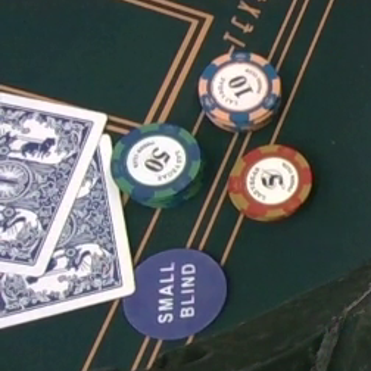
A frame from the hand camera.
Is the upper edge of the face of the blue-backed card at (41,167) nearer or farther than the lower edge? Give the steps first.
Normal (right, down, forward): (-0.31, -0.11, -0.94)
Result: farther
